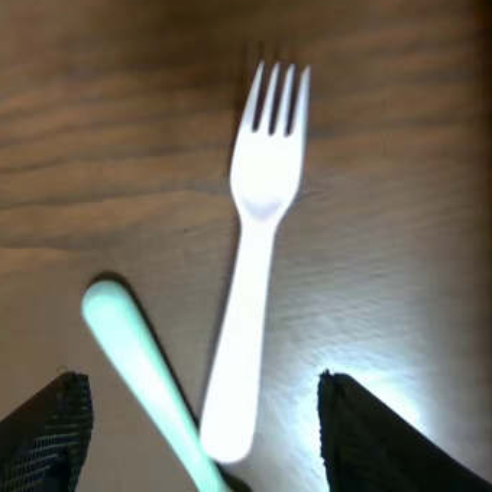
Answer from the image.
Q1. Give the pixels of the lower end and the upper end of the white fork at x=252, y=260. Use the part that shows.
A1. x=223, y=462 and x=279, y=64

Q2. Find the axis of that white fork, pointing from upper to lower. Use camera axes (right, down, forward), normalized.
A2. (-0.13, 0.97, 0.20)

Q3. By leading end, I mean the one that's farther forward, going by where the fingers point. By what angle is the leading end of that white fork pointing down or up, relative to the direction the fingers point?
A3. 74° up.

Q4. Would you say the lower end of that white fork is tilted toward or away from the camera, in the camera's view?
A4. Away.

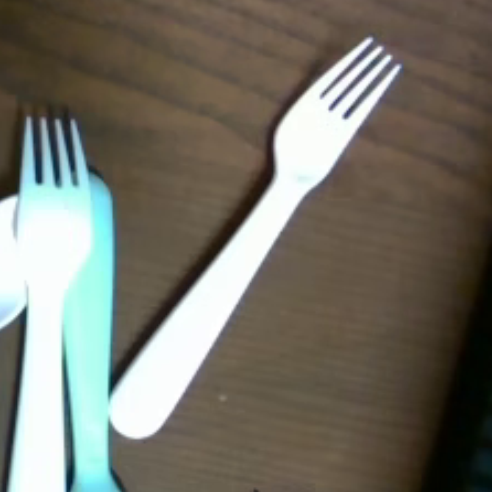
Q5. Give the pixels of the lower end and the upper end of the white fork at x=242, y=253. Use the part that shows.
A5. x=123, y=434 and x=380, y=42

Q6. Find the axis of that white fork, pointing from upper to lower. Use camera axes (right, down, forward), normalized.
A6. (-0.48, 0.81, -0.33)

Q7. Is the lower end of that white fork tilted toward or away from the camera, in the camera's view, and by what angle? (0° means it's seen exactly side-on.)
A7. 21° toward.

